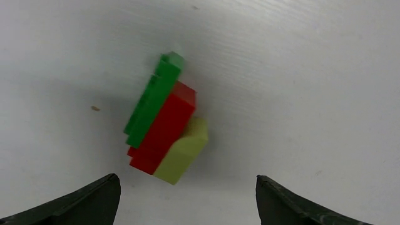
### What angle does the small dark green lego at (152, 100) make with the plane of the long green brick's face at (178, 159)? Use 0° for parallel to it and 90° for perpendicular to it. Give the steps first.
Ends: lower (127, 144); upper (178, 54)
Axis, upper to lower (right, down, forward): [-0.54, 0.77, 0.34]
Other normal: [0.03, 0.39, -0.92]
Result: 1 deg.

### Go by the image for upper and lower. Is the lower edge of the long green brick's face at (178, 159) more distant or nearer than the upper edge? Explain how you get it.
Normal (right, down, forward): [0.03, 0.39, -0.92]
Result: More distant.

